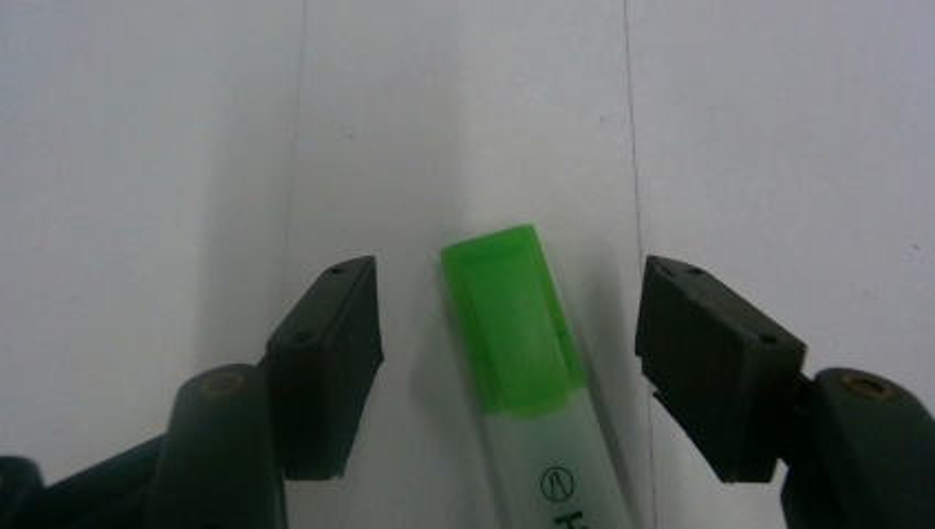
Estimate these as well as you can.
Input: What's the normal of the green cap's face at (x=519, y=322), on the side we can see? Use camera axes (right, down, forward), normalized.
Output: x=-0.04, y=-0.15, z=-0.99
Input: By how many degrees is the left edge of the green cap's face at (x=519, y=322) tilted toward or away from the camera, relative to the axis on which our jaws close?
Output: Away by 3°
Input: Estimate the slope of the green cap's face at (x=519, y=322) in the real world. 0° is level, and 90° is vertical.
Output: 2°
